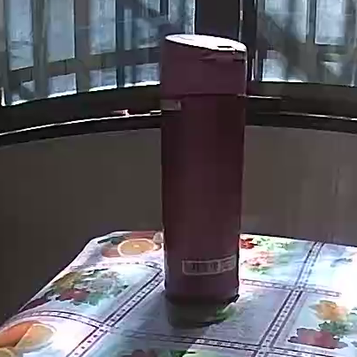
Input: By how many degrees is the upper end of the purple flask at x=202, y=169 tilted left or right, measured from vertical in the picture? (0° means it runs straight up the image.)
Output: 1 degree right
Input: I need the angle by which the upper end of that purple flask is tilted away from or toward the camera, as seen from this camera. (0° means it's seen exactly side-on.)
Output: 10 degrees toward the camera
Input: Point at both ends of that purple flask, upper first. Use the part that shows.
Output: x=206, y=33 and x=201, y=308
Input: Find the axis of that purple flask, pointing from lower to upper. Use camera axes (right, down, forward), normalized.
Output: x=-0.02, y=-0.98, z=-0.17
